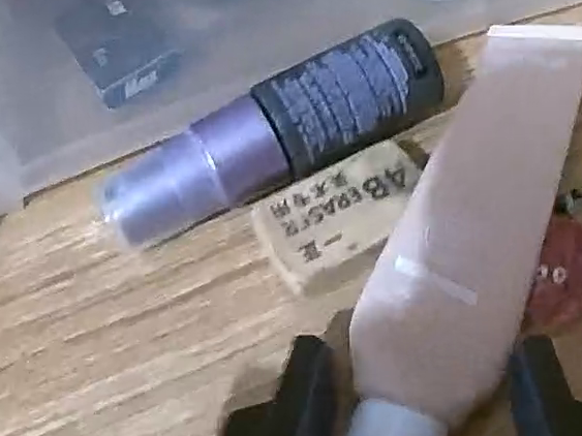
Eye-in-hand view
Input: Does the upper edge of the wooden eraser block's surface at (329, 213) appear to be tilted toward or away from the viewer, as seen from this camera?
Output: away
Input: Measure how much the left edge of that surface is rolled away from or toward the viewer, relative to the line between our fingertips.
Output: 1° toward
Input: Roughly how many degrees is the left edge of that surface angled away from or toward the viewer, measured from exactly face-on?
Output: 6° away
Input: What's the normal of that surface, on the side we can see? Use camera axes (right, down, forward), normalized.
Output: [-0.13, -0.56, -0.82]
